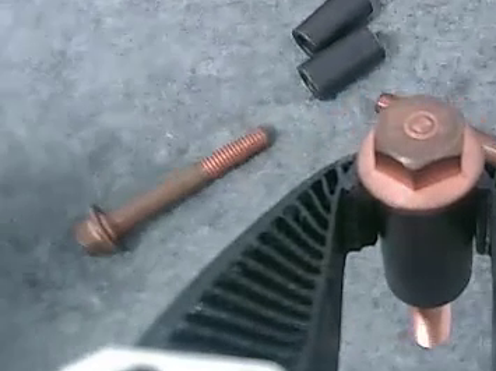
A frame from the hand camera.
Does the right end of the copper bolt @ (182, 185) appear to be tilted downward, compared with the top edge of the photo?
no
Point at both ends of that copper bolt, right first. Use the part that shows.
(271, 131) and (80, 246)
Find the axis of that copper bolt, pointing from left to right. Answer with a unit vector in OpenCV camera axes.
(0.85, -0.53, 0.03)
